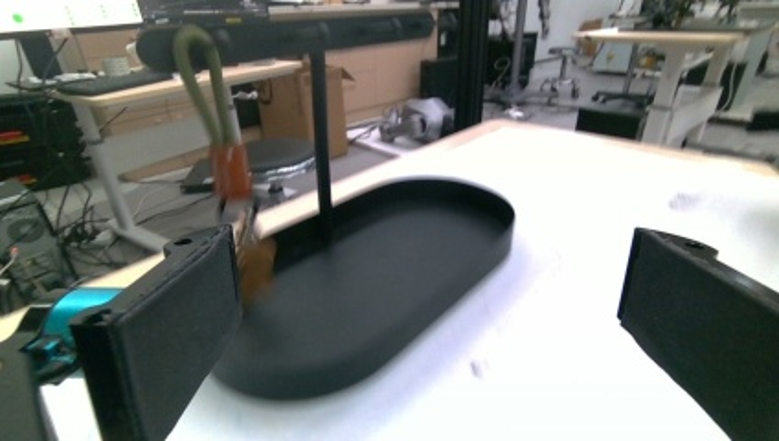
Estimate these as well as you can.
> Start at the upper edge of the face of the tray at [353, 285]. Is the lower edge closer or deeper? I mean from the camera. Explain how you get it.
Normal (right, down, forward): x=-0.03, y=-0.88, z=-0.48
Result: Closer.
